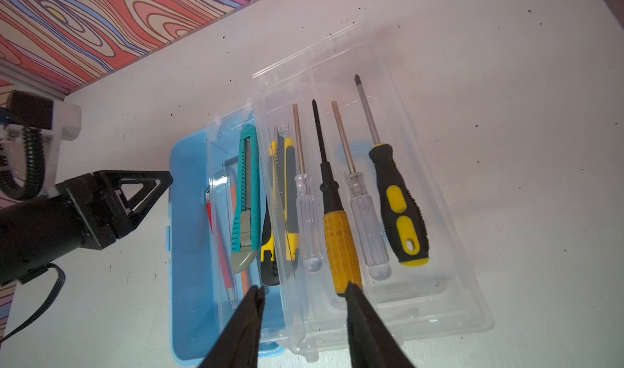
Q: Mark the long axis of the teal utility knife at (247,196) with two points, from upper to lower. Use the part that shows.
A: (250,124) and (244,273)
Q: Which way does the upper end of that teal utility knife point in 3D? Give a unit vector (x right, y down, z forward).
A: (-0.07, -0.94, 0.32)
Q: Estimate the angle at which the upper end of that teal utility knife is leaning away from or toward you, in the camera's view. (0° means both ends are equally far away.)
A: away from me by 18 deg
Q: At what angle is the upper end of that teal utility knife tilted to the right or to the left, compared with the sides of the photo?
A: to the right by 2 deg
